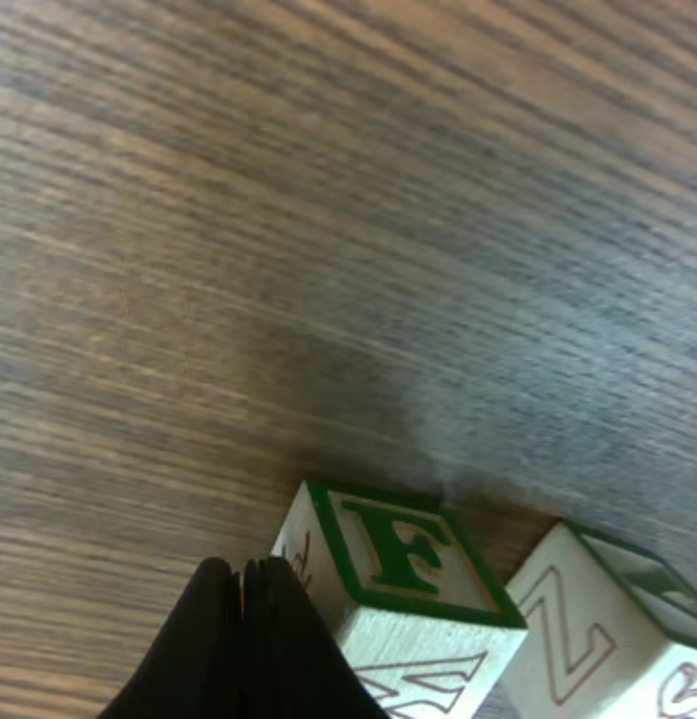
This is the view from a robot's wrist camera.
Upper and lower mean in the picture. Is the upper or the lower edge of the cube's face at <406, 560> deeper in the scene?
Upper.

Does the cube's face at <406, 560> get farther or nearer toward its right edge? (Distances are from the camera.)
Farther.

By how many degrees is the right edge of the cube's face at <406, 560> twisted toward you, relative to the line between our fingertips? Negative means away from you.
-19

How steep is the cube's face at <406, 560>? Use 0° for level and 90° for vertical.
87°.

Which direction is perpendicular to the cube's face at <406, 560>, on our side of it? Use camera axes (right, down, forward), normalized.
x=0.39, y=-0.85, z=-0.35

